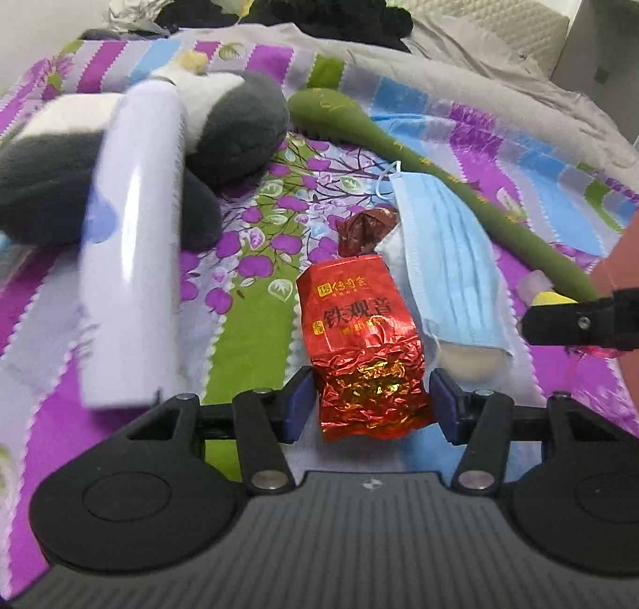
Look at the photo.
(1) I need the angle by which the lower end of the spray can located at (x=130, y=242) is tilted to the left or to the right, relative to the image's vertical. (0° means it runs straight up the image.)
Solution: left by 6 degrees
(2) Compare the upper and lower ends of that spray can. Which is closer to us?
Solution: lower
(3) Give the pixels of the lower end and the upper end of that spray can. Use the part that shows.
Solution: (x=132, y=408) and (x=165, y=80)
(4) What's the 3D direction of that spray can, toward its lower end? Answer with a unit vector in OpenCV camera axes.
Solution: [0.15, 0.95, -0.28]
